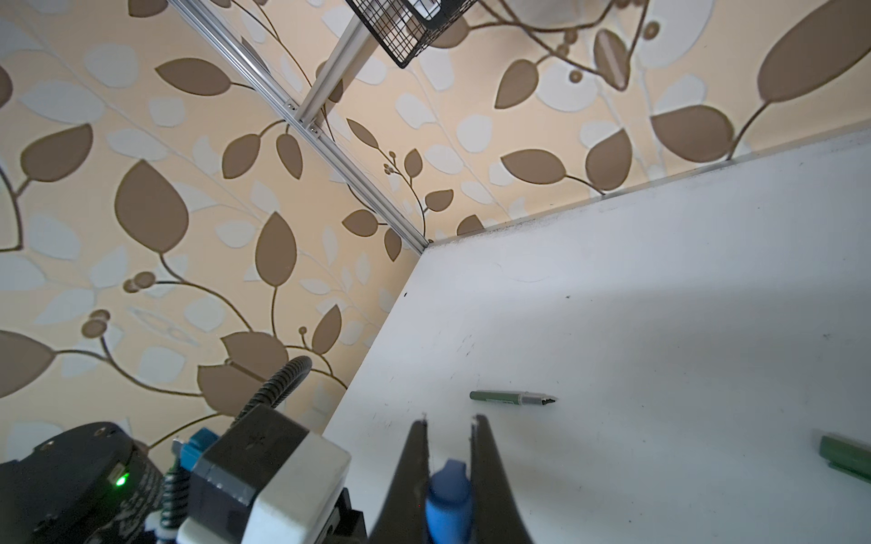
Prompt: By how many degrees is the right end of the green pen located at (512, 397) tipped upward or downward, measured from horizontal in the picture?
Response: 3° down.

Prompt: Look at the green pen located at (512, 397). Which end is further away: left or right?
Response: Left.

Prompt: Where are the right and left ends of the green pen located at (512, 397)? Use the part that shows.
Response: (556, 400) and (469, 395)

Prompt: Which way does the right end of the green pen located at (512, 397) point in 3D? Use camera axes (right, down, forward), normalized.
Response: [0.69, -0.21, -0.69]

